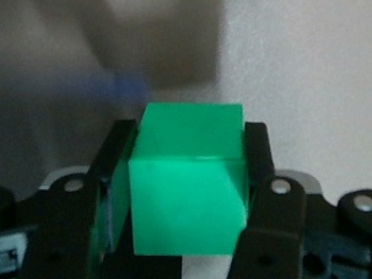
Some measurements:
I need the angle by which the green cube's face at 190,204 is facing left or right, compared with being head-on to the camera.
left by 7°
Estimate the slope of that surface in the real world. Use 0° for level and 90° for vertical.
19°
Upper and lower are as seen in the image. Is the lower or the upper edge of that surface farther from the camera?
lower
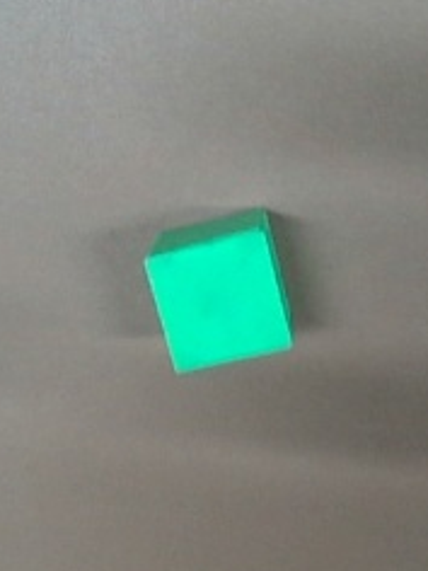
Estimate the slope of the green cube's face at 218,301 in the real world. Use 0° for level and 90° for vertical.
3°
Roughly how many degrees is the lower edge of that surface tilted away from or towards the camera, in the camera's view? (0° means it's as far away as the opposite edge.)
away by 15°
